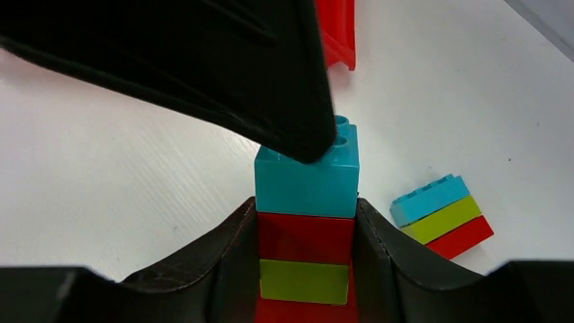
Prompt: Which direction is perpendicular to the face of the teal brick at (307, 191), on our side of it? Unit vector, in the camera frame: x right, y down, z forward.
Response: [-0.14, 0.47, -0.87]

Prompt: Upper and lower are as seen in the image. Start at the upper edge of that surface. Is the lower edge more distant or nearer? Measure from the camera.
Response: More distant

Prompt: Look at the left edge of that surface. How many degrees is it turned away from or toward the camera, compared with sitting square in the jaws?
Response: Away from the camera by 5 deg

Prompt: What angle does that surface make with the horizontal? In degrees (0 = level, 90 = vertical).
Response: 45 deg

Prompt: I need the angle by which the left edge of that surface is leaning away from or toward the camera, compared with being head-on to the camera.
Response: Away from the camera by 6 deg

